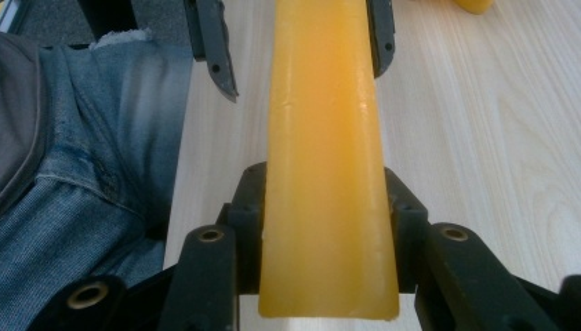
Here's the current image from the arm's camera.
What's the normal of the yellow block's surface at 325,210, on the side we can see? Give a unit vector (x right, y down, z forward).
[-0.07, -0.37, -0.93]
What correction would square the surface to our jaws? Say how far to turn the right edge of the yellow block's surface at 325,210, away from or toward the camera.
Turn it 5 degrees away from the camera
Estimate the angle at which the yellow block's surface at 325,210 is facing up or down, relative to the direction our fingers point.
40 degrees up
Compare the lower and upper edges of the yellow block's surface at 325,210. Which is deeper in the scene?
Upper
